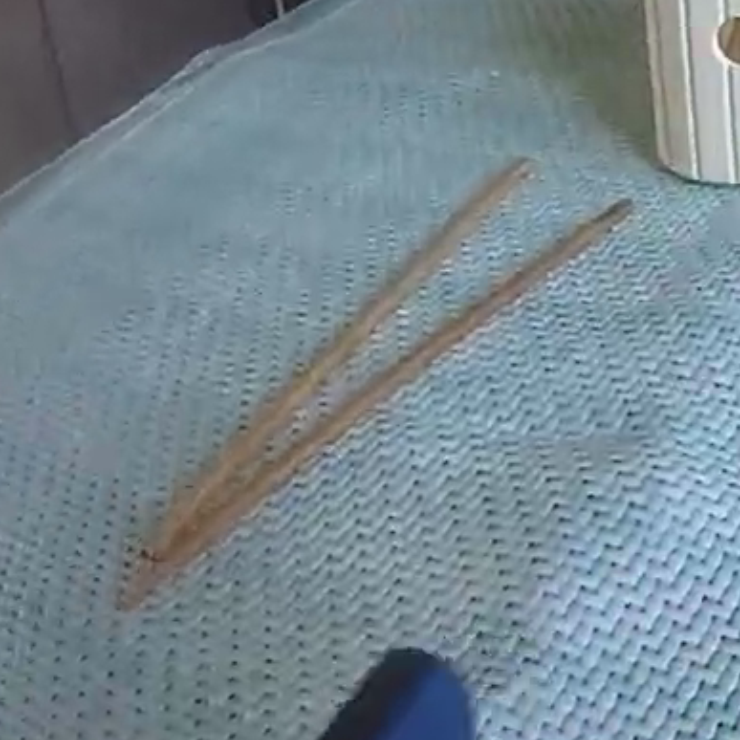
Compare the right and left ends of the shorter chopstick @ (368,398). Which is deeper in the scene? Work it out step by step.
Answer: Ends: left (121,605); right (629,202)
Axis, right to left (right, down, forward): [-0.73, 0.54, -0.42]
Result: right
